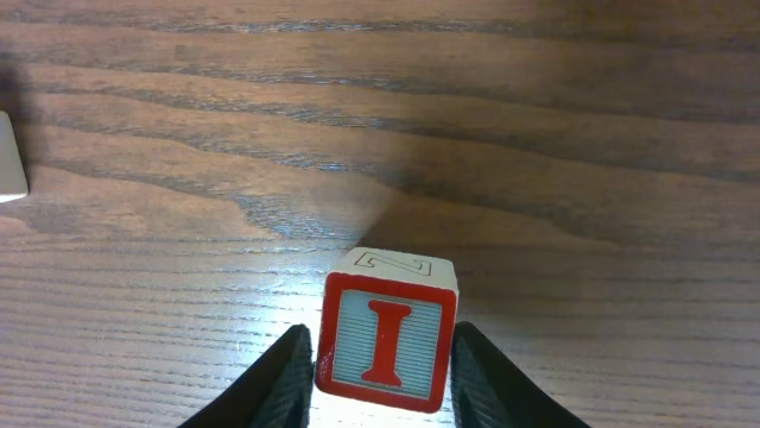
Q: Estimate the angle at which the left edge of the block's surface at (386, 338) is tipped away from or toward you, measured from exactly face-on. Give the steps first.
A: Normal (right, down, forward): [-0.11, -0.01, -0.99]
Result: away by 6 degrees
